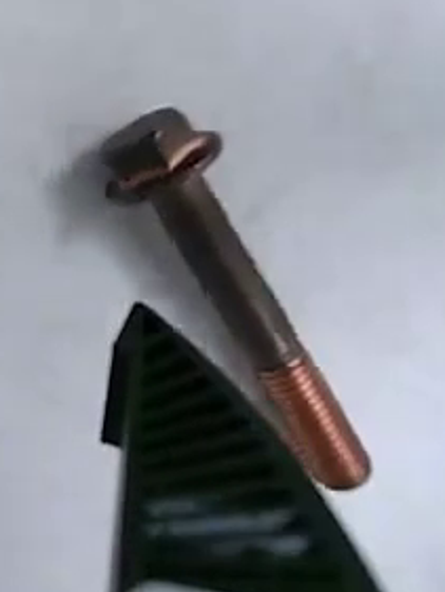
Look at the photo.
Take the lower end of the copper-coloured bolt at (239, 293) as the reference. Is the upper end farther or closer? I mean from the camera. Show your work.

Ends: upper (135, 119); lower (354, 489)
Axis, lower to upper (right, down, forward): [-0.45, -0.82, -0.36]
Result: closer

